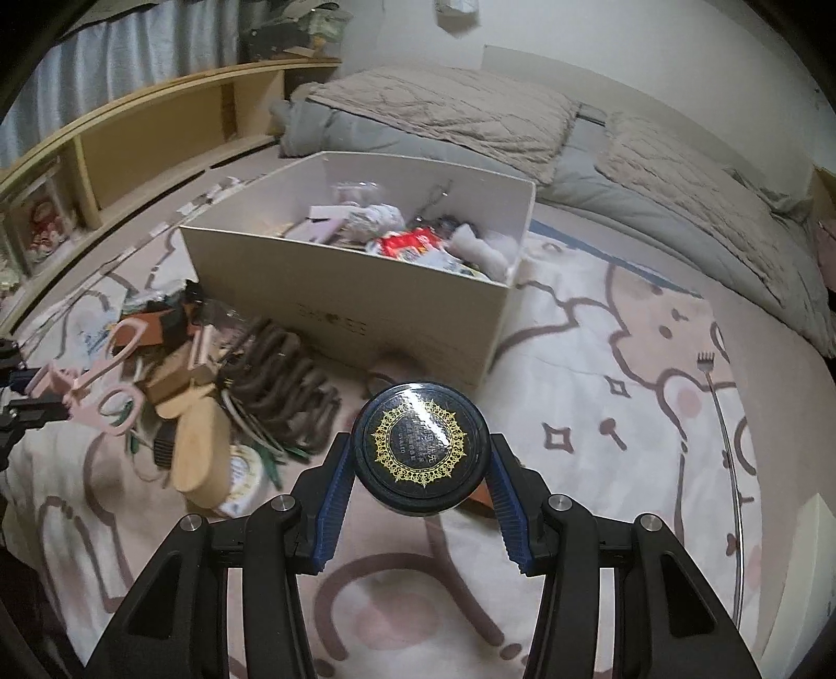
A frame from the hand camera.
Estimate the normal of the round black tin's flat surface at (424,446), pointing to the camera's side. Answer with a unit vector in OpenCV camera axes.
(0.05, -0.60, -0.80)
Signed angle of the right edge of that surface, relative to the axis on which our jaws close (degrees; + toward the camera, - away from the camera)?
-3
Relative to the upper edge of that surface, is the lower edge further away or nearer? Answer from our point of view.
nearer
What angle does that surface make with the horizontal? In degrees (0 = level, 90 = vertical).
9 degrees
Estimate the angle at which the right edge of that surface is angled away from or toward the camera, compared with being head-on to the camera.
away by 4 degrees
